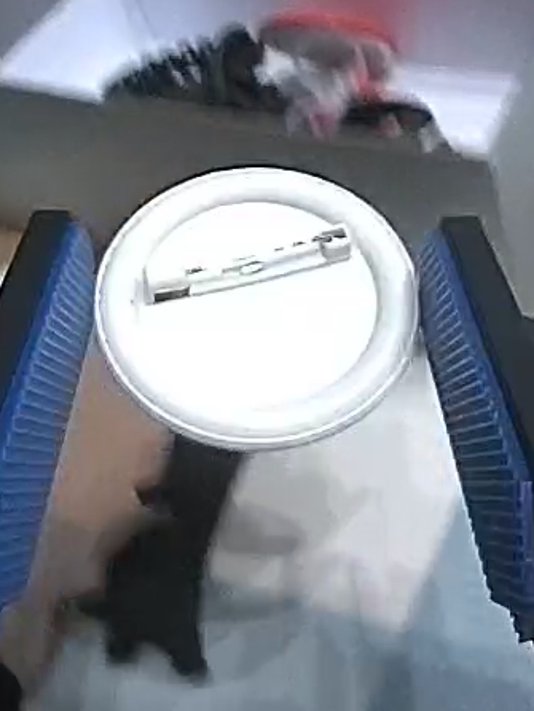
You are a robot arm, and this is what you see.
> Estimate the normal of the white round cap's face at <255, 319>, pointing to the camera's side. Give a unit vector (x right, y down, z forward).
x=0.04, y=-0.34, z=-0.94
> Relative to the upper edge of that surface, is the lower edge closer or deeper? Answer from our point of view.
closer
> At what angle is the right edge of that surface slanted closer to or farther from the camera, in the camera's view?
farther from the camera by 2 deg
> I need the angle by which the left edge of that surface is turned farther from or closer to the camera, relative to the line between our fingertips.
closer to the camera by 2 deg
